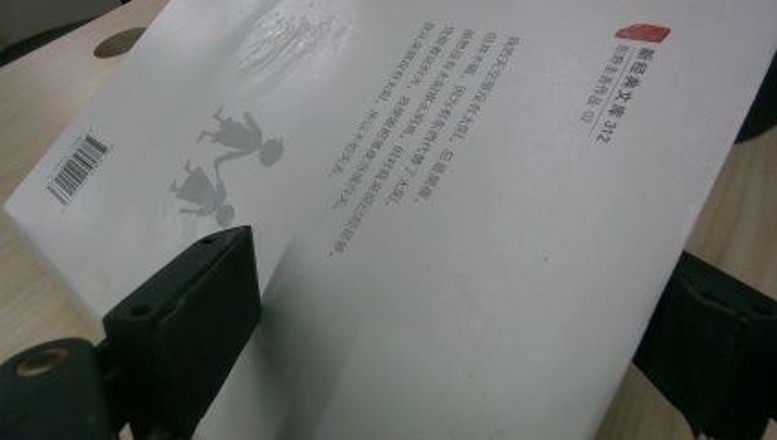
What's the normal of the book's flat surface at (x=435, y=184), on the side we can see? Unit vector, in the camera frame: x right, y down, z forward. (-0.32, -0.34, -0.88)
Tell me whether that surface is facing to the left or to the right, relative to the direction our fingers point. To the left.
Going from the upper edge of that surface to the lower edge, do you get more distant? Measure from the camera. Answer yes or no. No.
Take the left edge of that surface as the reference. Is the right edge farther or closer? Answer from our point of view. Closer.
